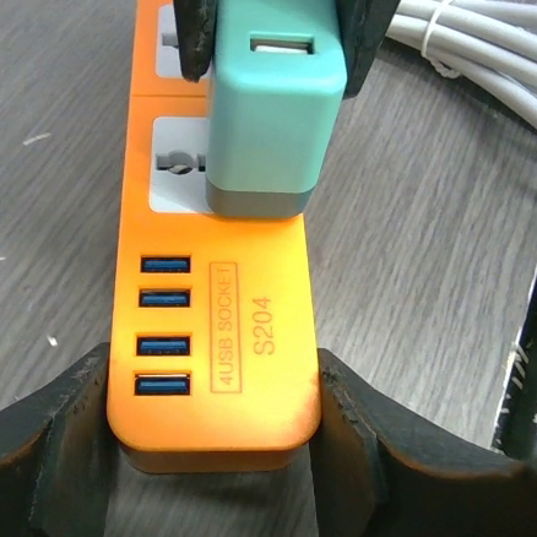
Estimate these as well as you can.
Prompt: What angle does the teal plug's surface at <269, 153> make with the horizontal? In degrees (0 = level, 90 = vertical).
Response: 85 deg

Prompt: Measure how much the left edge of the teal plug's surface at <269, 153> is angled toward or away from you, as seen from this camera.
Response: Toward by 7 deg

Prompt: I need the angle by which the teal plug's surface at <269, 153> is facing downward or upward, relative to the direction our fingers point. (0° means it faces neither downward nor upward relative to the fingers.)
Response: Down by 11 deg

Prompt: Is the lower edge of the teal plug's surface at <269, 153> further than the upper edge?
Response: Yes

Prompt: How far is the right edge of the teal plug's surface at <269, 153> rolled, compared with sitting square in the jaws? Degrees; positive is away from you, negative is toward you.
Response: 2

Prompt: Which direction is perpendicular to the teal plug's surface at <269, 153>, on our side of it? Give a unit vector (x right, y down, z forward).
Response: [0.08, 0.85, -0.53]

